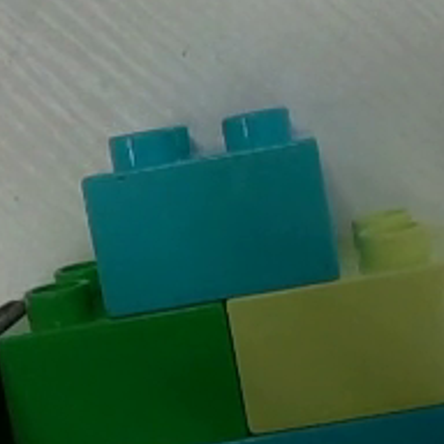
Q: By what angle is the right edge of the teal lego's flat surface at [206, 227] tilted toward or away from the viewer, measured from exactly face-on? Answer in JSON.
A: {"direction": "toward", "degrees": 6}
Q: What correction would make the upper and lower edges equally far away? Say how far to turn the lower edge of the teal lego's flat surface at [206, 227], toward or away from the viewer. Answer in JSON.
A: {"turn": "toward", "degrees": 6}
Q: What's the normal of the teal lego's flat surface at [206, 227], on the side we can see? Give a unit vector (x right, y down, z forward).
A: (-0.09, 0.09, -0.99)
